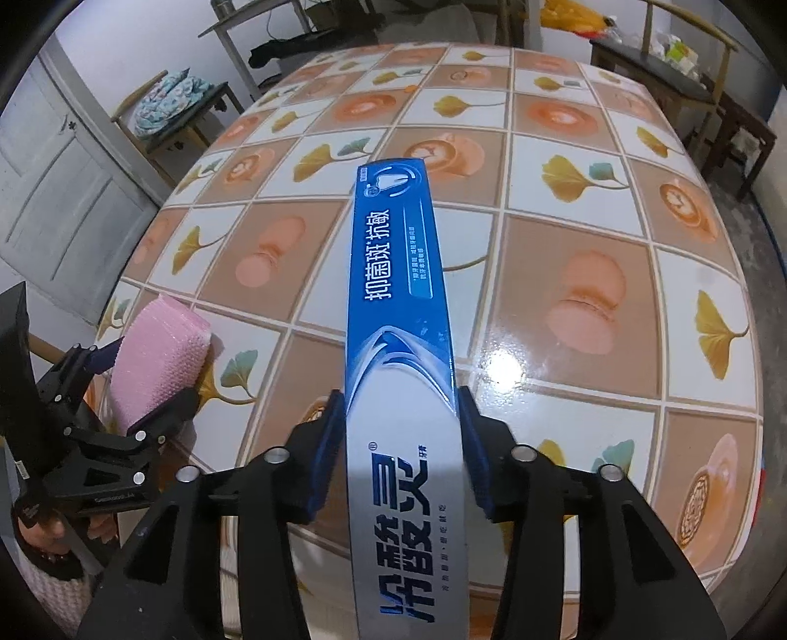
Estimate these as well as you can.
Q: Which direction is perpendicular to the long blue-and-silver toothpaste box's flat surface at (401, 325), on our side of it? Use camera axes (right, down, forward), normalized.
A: [-0.12, -0.39, -0.91]
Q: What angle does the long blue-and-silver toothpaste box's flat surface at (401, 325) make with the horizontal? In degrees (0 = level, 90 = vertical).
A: 6°
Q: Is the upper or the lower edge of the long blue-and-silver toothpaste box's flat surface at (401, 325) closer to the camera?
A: the lower edge
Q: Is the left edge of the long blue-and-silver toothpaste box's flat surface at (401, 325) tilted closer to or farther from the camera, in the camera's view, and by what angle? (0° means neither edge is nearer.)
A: 6° farther from the camera
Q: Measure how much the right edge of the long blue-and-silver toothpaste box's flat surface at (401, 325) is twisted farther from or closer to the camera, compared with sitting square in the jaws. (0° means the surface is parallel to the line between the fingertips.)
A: 5° closer to the camera
